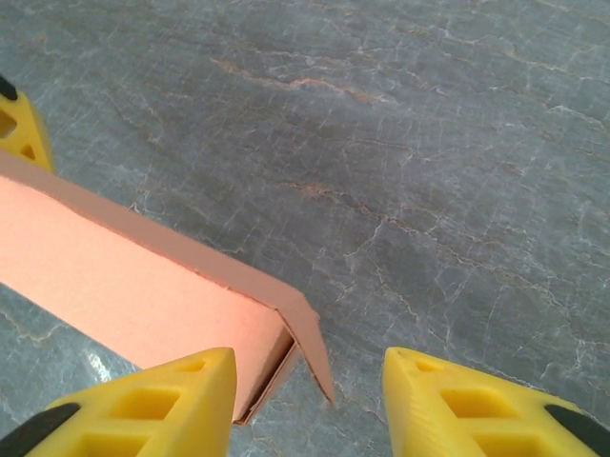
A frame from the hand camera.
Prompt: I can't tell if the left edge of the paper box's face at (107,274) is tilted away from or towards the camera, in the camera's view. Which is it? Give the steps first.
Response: Normal (right, down, forward): [-0.16, -0.16, -0.97]
Result: Away.

